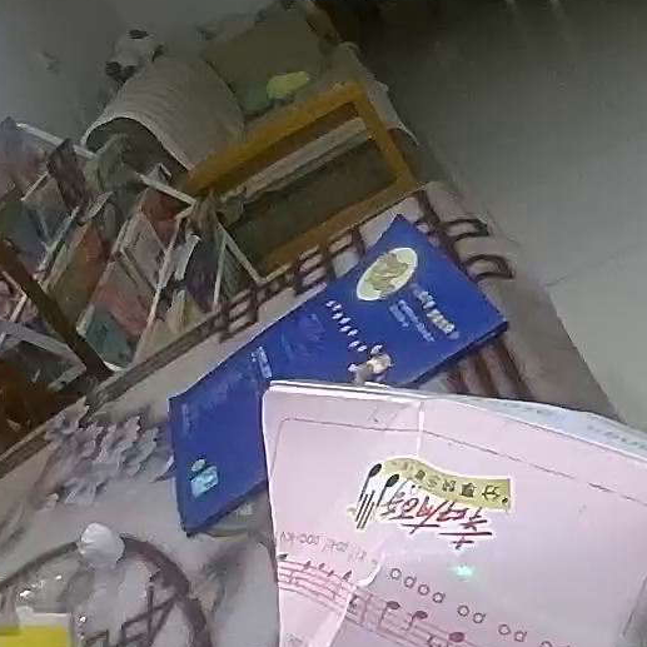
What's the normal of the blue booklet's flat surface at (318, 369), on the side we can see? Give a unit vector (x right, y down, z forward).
x=-0.52, y=-0.72, z=-0.47
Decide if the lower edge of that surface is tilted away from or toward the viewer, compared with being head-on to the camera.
toward
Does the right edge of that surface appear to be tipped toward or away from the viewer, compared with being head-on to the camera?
toward
